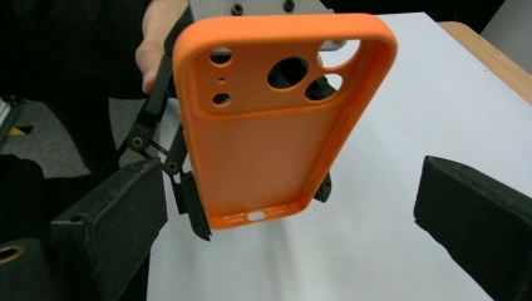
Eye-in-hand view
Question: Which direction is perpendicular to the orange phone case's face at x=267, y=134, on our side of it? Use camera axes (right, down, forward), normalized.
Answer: [0.23, 0.81, -0.54]

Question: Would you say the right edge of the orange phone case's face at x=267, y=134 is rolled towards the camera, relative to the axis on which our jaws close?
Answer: no

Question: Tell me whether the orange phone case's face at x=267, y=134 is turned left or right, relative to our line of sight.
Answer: right

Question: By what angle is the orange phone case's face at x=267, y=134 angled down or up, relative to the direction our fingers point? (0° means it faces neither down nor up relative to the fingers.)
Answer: 38° down

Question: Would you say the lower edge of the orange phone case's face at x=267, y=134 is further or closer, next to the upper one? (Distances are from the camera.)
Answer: further

